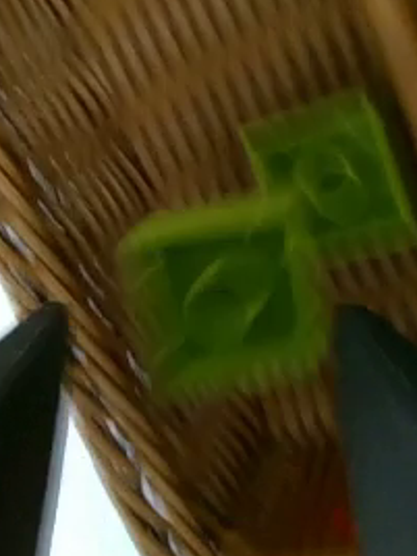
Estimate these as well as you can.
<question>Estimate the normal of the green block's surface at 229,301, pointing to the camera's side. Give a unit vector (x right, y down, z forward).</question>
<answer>(-0.39, 0.29, -0.87)</answer>
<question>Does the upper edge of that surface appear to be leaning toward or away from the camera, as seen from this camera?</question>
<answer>toward the camera</answer>
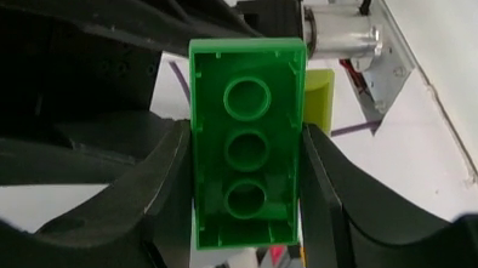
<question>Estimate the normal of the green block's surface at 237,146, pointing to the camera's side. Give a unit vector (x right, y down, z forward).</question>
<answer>(0.02, 0.34, -0.94)</answer>
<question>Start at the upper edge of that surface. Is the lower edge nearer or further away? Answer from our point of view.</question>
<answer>further away</answer>
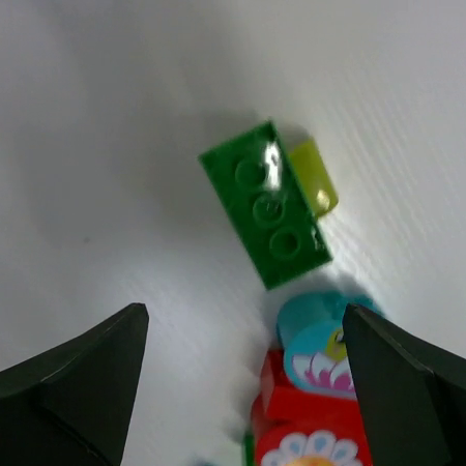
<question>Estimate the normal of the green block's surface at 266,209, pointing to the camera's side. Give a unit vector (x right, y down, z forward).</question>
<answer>(0.03, 0.29, -0.96)</answer>
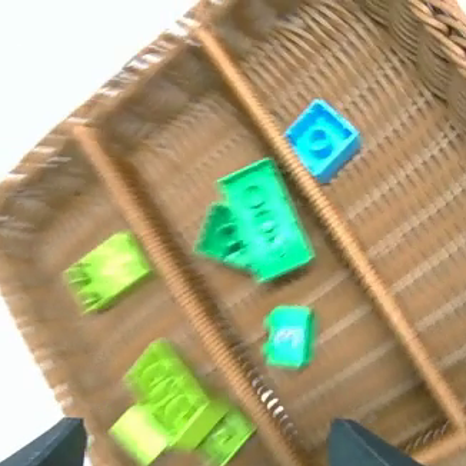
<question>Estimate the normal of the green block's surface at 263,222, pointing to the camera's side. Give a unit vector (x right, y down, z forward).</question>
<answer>(-0.25, -0.23, -0.94)</answer>
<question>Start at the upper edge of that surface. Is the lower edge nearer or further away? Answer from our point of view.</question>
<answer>nearer</answer>
